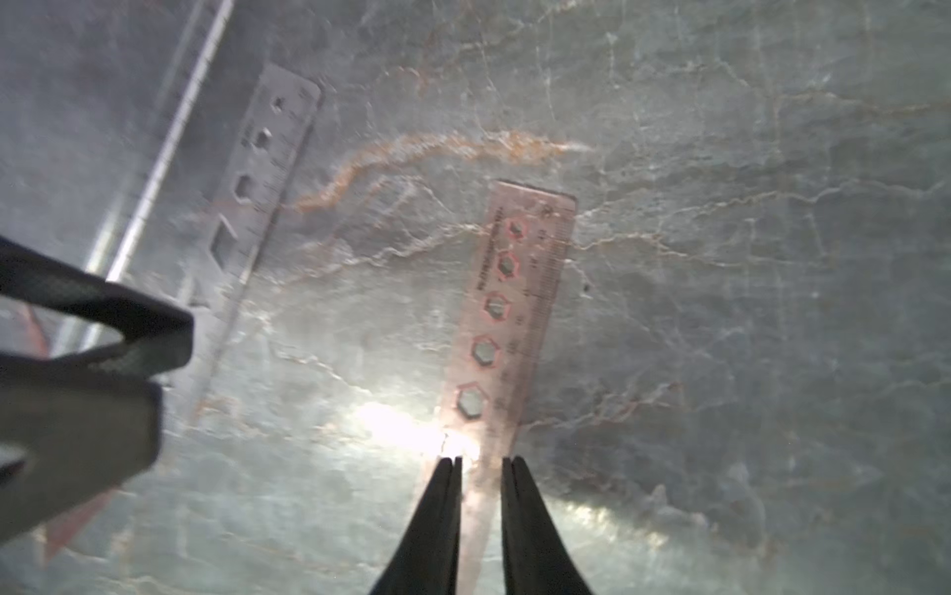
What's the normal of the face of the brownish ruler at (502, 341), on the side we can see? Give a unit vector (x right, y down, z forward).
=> (-0.21, 0.00, -0.98)
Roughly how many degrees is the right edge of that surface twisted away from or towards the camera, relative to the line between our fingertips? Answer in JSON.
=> {"direction": "towards", "degrees": 12}
